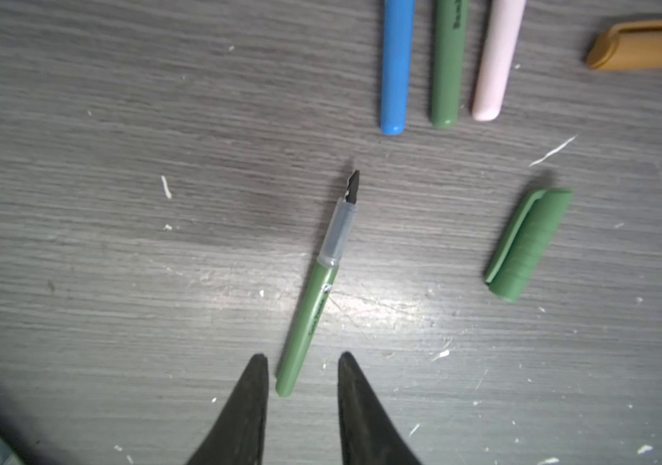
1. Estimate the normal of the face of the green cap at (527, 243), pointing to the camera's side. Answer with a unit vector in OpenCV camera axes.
x=-0.37, y=0.13, z=-0.92
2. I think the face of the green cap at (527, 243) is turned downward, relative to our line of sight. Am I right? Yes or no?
Yes.
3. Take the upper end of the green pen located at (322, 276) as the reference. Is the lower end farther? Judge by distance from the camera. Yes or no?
Yes.
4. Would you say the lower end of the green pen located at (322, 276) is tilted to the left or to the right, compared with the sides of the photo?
Left.
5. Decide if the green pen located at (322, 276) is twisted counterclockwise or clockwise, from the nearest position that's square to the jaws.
CW.
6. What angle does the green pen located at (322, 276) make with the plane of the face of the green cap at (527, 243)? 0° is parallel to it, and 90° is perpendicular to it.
2 degrees.
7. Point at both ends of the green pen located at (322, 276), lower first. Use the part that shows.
(281, 396) and (359, 171)
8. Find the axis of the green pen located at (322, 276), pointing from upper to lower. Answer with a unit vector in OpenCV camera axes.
x=-0.33, y=0.90, z=0.29
